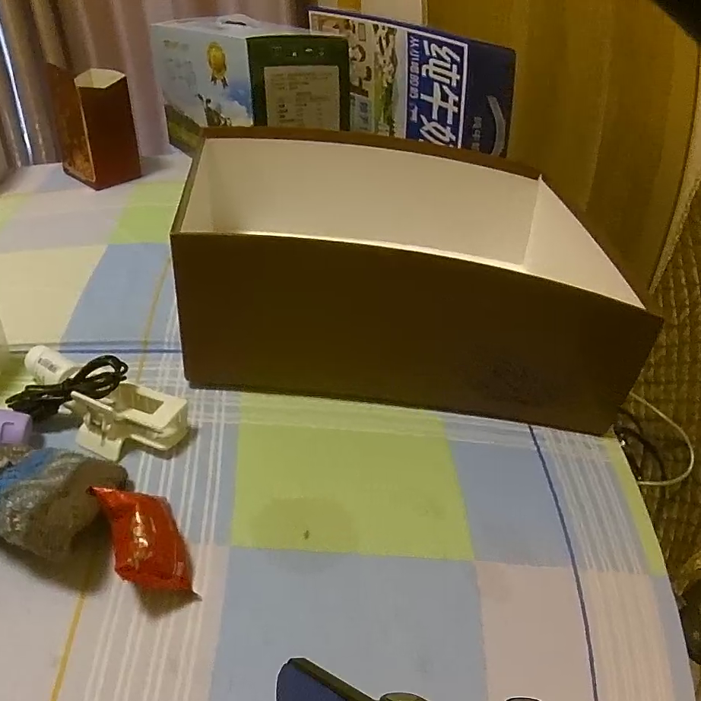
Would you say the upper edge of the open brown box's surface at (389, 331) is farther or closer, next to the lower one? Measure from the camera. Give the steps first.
Normal (right, down, forward): (0.06, 0.62, -0.78)
Result: Closer.
